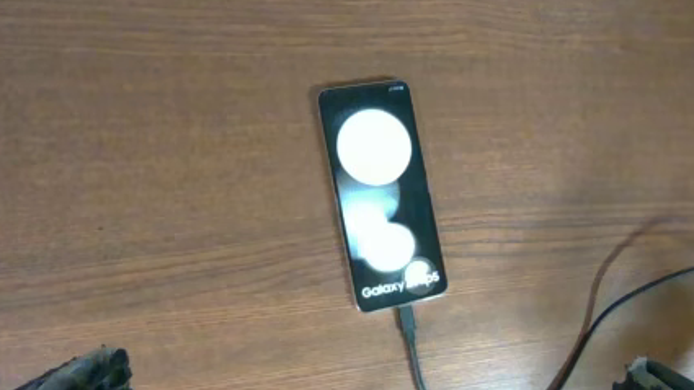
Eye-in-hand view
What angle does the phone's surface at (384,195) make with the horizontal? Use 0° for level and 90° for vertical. 1 degree
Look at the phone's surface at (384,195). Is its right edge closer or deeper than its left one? Deeper
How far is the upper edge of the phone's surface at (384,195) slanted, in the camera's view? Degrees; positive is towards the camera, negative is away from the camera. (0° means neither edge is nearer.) -5
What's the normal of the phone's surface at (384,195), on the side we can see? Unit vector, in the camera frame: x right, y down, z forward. x=0.17, y=-0.09, z=-0.98
